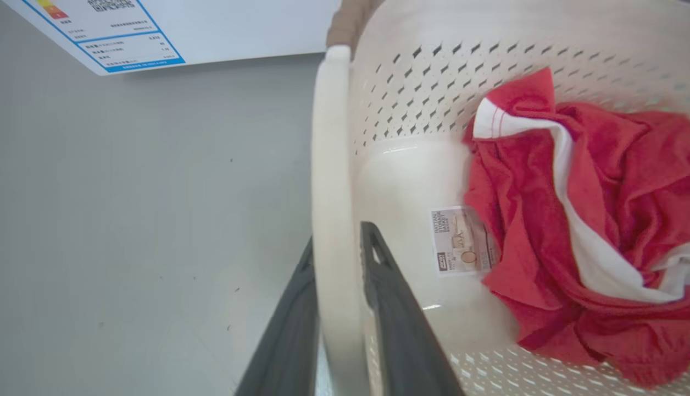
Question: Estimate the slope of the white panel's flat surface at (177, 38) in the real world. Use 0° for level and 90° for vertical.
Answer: 89 deg

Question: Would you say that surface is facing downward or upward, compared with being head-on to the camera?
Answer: downward

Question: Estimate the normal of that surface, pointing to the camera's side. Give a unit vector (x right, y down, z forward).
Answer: [0.12, 0.97, -0.19]

